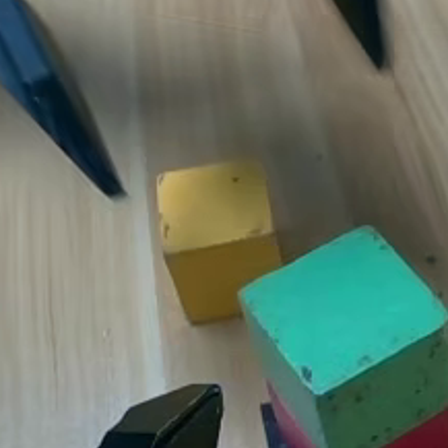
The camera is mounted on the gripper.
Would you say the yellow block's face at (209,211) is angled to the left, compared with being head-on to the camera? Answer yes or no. Yes
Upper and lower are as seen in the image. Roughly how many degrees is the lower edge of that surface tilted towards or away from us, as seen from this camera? Towards by 46°
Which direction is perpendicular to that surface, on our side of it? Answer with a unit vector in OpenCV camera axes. (-0.21, -0.69, -0.69)
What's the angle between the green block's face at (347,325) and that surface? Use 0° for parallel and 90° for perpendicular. 3°
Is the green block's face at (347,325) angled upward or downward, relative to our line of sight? Up
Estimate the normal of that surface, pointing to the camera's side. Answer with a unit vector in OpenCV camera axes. (-0.22, -0.73, -0.65)
